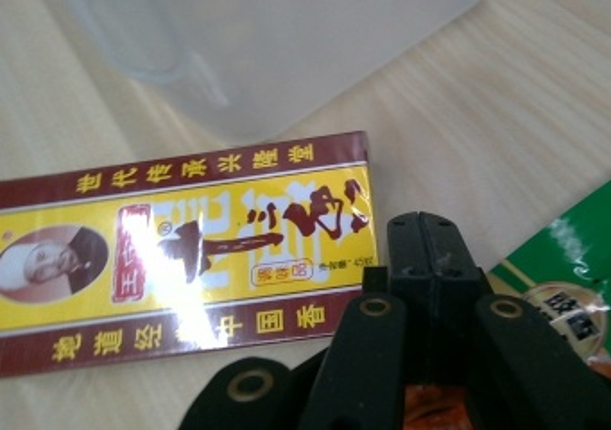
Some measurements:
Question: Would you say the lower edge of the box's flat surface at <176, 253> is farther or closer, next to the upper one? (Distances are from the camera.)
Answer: Closer

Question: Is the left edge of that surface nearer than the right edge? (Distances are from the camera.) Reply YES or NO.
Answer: NO

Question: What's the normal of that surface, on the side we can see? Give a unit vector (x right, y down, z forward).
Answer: [-0.25, -0.27, -0.93]

